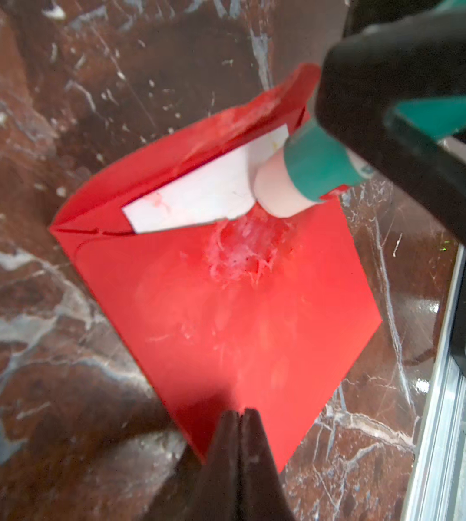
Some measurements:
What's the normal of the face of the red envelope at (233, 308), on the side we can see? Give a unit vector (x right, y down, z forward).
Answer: x=0.58, y=-0.03, z=-0.82
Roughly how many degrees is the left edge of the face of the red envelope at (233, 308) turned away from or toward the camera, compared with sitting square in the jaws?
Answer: Toward by 37 degrees.
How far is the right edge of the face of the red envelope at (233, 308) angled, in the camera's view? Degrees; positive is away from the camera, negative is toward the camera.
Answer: 35
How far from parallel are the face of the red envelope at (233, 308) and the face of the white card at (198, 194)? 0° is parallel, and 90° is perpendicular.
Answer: 4 degrees.
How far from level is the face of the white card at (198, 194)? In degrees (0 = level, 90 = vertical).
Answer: 6 degrees.
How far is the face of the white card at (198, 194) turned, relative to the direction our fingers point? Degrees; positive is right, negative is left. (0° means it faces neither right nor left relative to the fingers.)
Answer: 38
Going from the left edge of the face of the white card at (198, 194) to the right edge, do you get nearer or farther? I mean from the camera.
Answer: Farther.
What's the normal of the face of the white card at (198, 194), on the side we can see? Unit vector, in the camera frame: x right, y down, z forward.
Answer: x=0.56, y=0.04, z=-0.83
